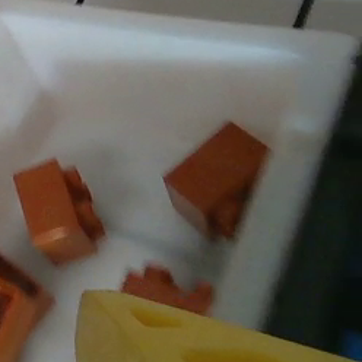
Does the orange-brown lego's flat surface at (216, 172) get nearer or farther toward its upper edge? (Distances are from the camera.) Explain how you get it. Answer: Normal (right, down, forward): [-0.14, -0.39, -0.91]
Result: Farther
